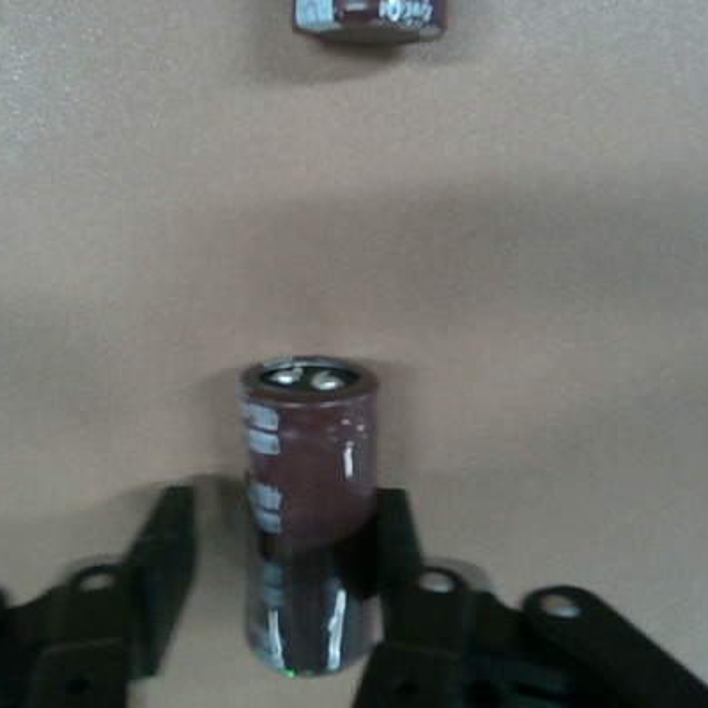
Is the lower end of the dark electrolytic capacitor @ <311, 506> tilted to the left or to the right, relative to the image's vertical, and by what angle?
2 degrees to the left
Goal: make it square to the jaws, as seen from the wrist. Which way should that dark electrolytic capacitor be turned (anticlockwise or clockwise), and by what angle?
Turn it 3 degrees anticlockwise
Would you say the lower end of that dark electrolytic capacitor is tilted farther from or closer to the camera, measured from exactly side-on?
Farther from the camera
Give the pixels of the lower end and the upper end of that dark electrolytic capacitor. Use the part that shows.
<305, 675> and <316, 356>
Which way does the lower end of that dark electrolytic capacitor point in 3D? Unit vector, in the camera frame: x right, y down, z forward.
[-0.04, 0.96, 0.26]
